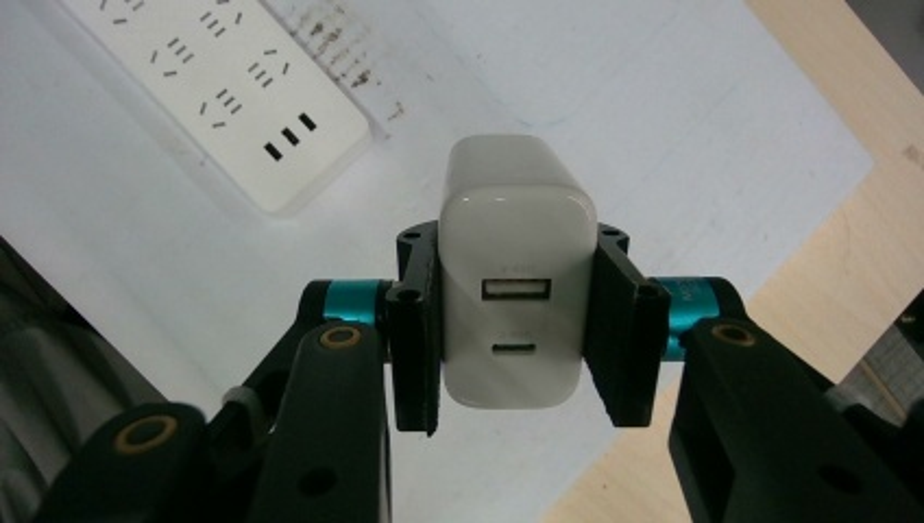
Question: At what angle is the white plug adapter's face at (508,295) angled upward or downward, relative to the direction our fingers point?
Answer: Downward by 3 degrees

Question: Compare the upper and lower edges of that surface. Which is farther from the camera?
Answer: The lower edge

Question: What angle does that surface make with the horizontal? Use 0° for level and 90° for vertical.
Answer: 23 degrees

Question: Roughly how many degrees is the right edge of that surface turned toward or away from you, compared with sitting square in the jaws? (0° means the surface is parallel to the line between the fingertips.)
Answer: Away from me by 2 degrees

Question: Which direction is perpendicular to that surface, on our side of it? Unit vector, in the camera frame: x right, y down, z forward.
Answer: x=0.03, y=0.36, z=-0.93

